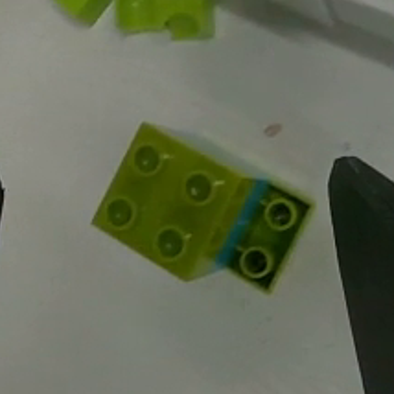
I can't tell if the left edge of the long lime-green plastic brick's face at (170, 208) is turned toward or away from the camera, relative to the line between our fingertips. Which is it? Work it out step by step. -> Normal (right, down, forward): (-0.27, 0.02, -0.96)
Line between the fingertips: (1.00, -0.01, 0.00)
Result: away from the camera
